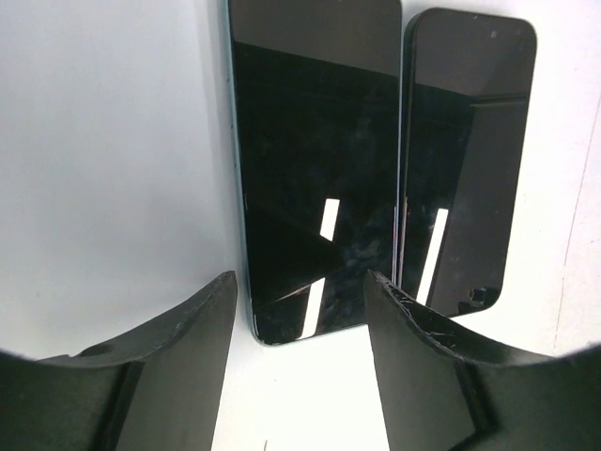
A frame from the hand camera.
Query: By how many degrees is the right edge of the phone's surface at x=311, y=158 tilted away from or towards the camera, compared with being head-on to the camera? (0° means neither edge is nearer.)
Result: Away by 22 degrees.
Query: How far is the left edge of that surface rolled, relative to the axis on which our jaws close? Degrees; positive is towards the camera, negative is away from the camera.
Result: 21
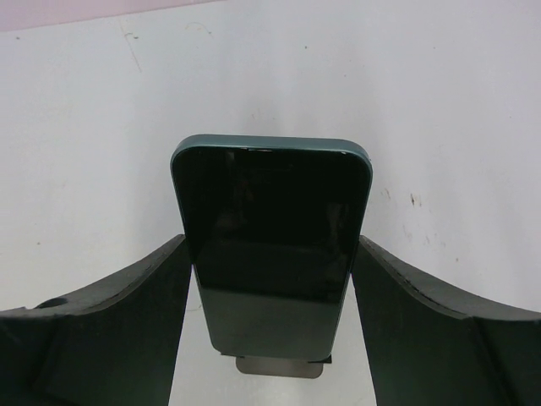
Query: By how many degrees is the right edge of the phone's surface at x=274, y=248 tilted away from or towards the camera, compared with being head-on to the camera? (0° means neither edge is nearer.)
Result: Towards by 6 degrees.
